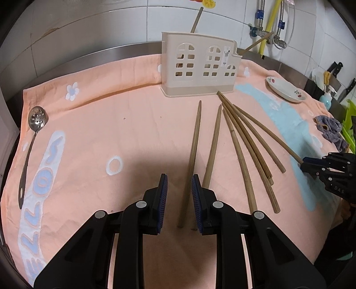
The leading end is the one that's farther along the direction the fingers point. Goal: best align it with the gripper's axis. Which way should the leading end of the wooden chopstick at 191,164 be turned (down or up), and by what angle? turn it down by 32 deg
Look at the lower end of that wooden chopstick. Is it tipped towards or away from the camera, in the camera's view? towards the camera
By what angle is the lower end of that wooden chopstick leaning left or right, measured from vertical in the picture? left by 9 deg
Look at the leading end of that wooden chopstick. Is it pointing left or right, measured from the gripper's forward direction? right
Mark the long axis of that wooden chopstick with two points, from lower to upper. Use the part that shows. 180,227 and 200,100
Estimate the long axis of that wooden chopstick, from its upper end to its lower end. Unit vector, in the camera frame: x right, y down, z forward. (-0.19, 0.72, -0.67)
